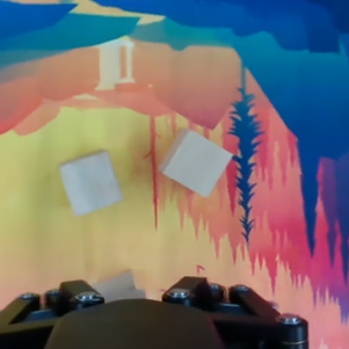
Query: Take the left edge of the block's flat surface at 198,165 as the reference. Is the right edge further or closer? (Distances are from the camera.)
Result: further
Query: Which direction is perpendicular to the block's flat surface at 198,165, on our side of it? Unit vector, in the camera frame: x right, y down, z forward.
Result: [0.11, 0.09, -0.99]
